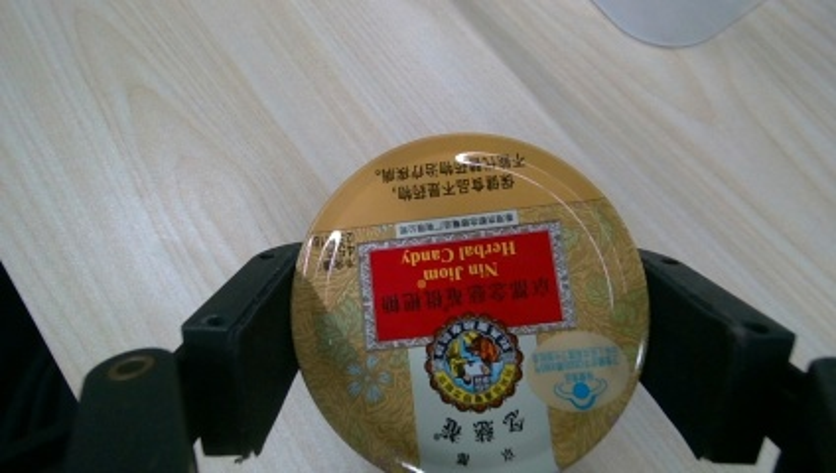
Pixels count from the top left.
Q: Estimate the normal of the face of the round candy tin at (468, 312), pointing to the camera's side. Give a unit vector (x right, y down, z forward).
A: (-0.04, -0.12, -0.99)
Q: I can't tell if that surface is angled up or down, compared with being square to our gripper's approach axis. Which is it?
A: up
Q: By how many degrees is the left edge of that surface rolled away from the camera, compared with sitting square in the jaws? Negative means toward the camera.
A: 3
